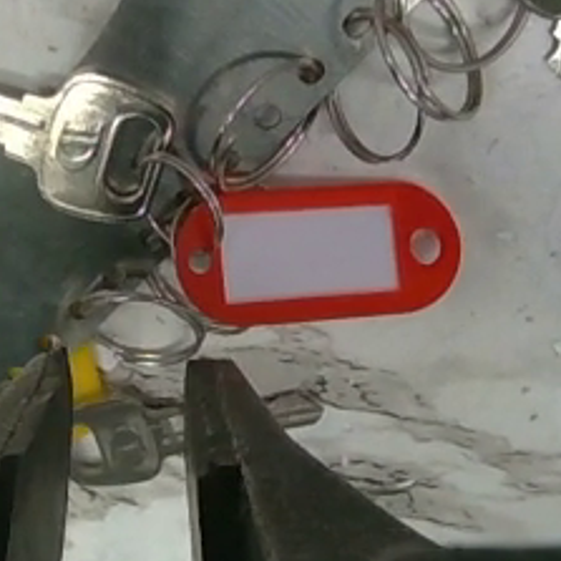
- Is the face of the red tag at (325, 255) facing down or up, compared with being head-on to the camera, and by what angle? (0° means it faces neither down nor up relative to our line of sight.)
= 2 degrees down
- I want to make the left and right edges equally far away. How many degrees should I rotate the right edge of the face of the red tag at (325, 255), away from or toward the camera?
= Turn it 16 degrees toward the camera
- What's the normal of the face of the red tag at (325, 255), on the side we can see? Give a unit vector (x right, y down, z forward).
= [0.24, 0.06, -0.97]
